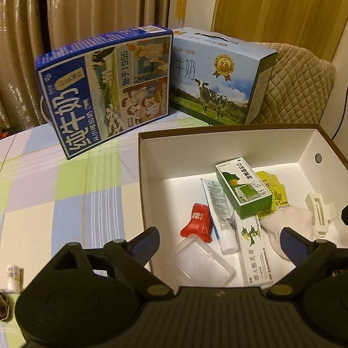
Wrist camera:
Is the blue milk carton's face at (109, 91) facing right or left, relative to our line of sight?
Right.

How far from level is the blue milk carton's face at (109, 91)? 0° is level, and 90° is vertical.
89°.

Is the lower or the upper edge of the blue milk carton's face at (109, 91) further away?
Lower.

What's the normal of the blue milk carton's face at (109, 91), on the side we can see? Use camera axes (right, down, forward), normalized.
x=0.56, y=0.64, z=-0.53

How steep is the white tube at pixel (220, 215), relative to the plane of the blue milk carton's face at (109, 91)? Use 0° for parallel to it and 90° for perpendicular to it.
60°.

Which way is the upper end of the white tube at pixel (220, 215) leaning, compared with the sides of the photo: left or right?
Left.

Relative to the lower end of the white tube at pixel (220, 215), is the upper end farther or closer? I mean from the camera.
Farther.

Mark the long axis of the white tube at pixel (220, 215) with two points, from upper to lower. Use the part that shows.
(209, 176) and (231, 254)

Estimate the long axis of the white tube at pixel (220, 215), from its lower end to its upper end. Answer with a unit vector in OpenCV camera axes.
x=-0.08, y=-0.71, z=0.70

